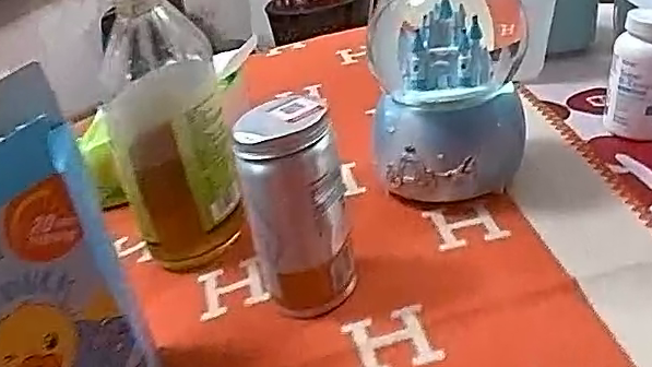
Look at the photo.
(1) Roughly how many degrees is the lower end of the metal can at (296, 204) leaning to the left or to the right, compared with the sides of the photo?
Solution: 12 degrees to the right
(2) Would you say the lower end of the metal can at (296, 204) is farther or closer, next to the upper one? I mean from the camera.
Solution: farther
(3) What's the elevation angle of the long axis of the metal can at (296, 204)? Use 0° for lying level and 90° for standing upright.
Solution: 85 degrees
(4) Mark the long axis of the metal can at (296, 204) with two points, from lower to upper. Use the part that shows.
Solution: (322, 314) and (276, 95)
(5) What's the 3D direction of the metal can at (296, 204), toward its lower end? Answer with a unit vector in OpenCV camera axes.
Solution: (0.19, 0.88, 0.43)
